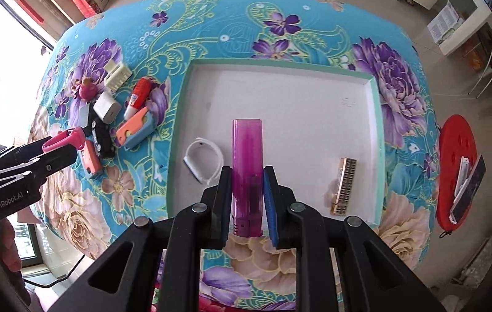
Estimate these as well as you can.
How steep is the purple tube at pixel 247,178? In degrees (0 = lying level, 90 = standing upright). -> 6 deg
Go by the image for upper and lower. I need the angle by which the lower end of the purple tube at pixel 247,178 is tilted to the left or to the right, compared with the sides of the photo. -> Right by 1 deg
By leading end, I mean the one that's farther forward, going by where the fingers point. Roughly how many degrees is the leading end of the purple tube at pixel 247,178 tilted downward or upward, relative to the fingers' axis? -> Up by 67 deg
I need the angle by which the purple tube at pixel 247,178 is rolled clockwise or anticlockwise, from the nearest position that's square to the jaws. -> Anticlockwise by 1 deg
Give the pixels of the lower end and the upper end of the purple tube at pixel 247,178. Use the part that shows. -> 248,237 and 246,118
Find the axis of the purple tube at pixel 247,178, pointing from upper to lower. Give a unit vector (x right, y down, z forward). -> [0.02, 1.00, 0.03]
